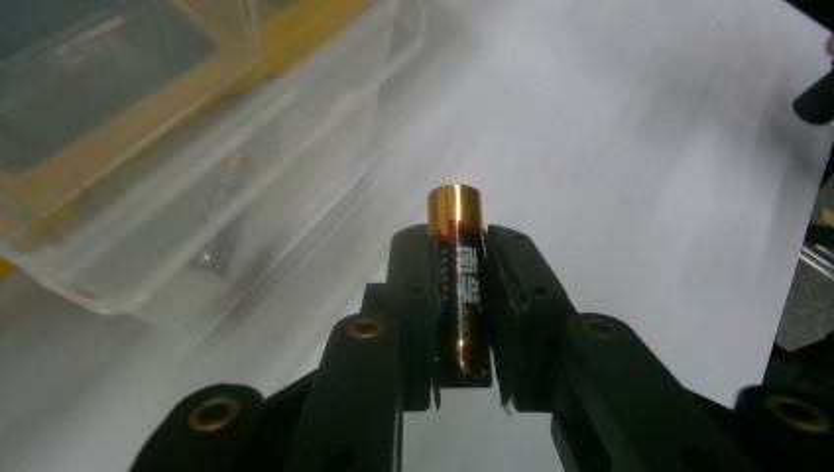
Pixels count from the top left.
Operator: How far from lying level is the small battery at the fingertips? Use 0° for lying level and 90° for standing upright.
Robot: 7°.
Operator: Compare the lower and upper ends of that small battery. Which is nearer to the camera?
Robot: The lower end.
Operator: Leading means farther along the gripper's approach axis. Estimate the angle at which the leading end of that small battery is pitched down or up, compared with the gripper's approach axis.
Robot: Up by 42°.
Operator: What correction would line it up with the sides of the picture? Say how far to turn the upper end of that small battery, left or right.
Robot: Turn it right by 4°.
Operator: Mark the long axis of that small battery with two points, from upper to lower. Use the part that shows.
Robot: (453, 185) and (466, 386)
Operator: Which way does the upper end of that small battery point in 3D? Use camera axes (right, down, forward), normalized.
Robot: x=-0.01, y=-0.87, z=0.50
